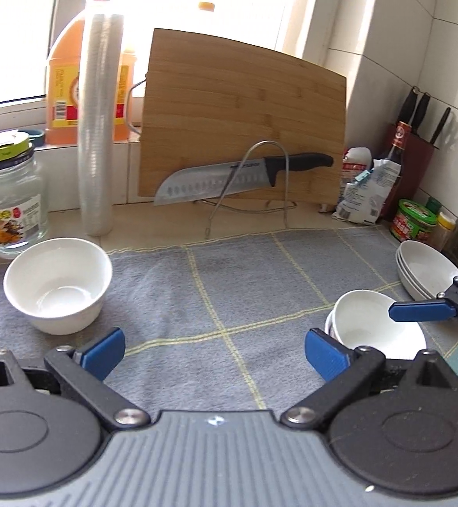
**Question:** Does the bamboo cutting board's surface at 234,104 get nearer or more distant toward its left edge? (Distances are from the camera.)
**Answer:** Nearer

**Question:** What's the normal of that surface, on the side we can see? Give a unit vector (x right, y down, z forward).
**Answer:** [0.38, 0.29, -0.88]

